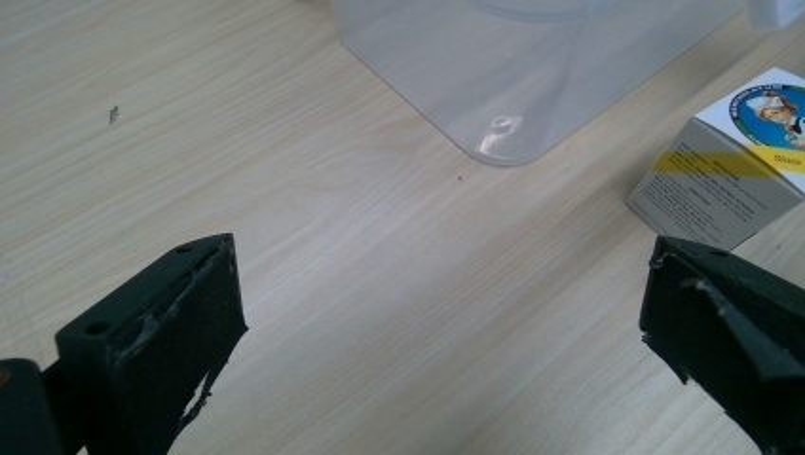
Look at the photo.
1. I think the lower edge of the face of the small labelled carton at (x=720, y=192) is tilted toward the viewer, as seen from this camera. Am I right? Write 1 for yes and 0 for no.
0
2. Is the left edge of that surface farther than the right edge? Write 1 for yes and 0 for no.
1
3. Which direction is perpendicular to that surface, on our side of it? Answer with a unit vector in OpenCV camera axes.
[-0.86, 0.47, -0.20]
